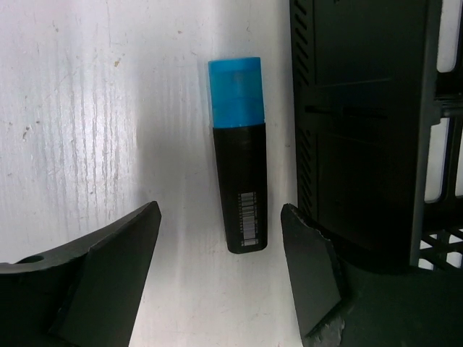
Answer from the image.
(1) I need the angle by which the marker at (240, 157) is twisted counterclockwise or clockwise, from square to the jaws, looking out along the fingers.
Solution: Counterclockwise by 7 degrees
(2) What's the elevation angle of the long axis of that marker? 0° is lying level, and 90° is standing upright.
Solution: 3 degrees
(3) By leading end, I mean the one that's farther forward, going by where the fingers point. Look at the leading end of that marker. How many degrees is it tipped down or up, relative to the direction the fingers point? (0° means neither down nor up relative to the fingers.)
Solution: Up by 58 degrees
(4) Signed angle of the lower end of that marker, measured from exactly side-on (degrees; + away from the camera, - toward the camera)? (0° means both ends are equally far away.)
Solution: 17
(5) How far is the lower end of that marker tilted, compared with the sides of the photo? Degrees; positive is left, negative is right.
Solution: -5
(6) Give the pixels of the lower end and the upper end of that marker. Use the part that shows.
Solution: (249, 252) and (232, 58)
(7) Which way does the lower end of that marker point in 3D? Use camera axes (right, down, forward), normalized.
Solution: [0.10, 0.95, 0.30]
